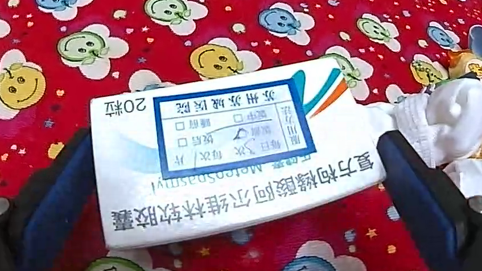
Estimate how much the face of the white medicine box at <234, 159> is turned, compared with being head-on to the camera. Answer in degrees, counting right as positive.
4
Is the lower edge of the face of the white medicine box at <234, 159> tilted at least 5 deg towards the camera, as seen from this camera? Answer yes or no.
yes
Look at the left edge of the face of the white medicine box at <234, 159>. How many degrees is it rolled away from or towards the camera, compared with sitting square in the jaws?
5 deg towards the camera
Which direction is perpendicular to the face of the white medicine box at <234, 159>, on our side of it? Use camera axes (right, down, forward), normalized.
x=0.09, y=-0.34, z=-0.94
